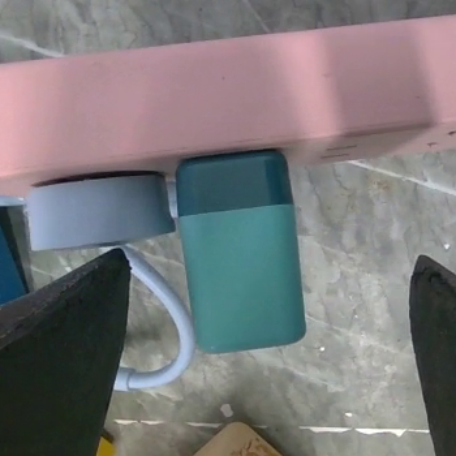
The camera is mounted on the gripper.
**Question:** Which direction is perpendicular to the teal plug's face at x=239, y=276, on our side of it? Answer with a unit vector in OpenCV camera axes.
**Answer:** [-0.08, 0.10, -0.99]

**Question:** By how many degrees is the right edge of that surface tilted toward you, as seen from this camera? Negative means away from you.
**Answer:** 4

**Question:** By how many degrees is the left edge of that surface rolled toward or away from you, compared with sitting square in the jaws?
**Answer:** Toward by 2 deg.

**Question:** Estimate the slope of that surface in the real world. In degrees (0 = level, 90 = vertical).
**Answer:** 15 deg.

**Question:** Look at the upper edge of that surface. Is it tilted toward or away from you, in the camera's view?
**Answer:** Toward.

